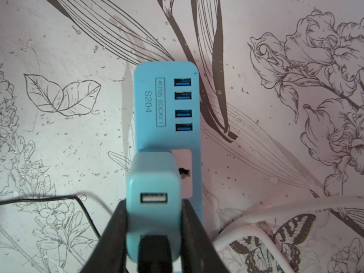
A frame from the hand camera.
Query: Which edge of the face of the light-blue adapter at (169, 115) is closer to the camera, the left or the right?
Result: the left edge
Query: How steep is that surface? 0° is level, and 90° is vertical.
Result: 1°
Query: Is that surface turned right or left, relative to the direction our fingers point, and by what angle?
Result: right by 4°
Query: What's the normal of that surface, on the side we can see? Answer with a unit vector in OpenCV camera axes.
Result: x=0.21, y=0.12, z=-0.97
